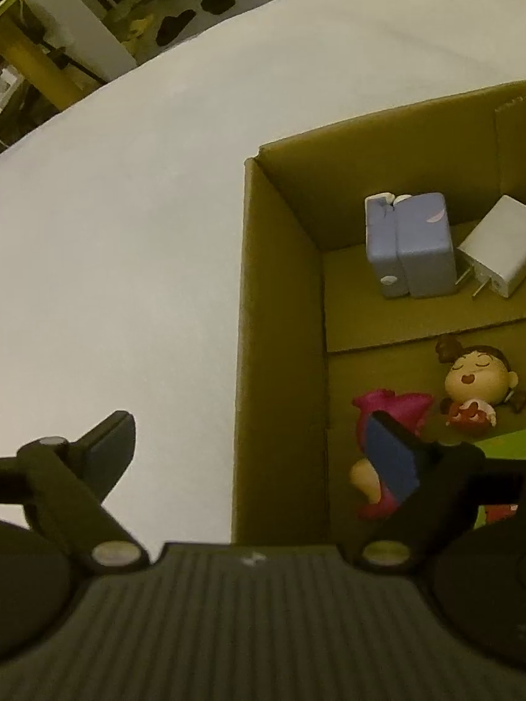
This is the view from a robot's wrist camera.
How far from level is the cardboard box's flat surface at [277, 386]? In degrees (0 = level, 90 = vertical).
89°.

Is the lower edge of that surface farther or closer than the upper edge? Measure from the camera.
Closer.

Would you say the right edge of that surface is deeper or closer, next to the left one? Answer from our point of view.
Deeper.

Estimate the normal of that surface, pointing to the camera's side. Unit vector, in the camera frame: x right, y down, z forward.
(0.88, -0.15, -0.45)

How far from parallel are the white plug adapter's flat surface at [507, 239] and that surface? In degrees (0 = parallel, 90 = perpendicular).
88°.

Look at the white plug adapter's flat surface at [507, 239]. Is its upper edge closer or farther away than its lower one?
Farther away.

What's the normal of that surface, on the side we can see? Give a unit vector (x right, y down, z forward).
(-0.45, -0.36, -0.82)

